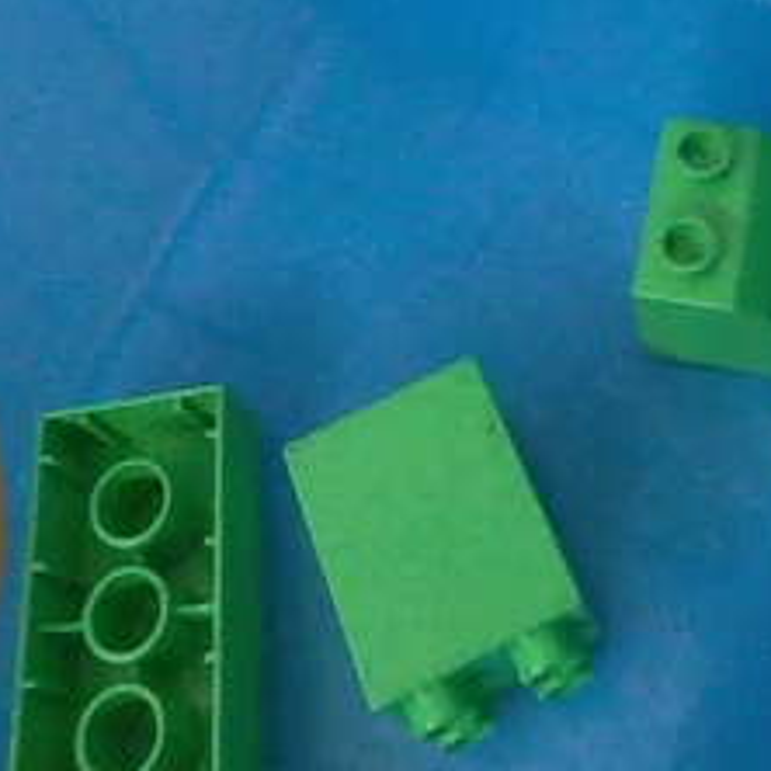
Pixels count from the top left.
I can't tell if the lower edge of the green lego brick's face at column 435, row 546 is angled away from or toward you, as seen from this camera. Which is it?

Toward me

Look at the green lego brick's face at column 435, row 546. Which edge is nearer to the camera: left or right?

The right edge

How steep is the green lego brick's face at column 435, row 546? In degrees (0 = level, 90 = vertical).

5°

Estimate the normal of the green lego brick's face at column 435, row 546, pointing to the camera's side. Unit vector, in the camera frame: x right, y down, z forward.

(-0.25, -0.25, -0.93)

